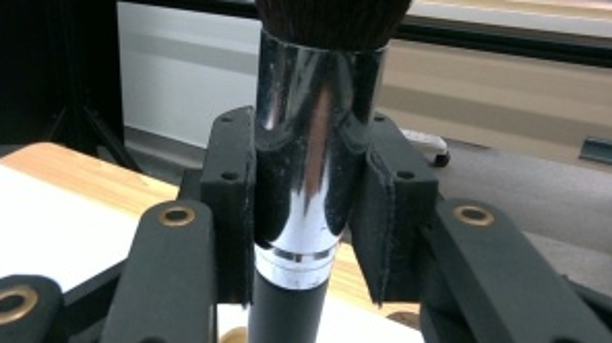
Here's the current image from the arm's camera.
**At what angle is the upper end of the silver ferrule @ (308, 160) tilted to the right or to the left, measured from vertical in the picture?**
To the right by 7°.

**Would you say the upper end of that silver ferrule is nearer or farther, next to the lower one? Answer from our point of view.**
Nearer.

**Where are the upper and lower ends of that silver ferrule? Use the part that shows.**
(323, 37) and (293, 288)

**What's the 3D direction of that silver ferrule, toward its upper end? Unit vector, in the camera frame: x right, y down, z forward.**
[0.10, -0.84, -0.54]

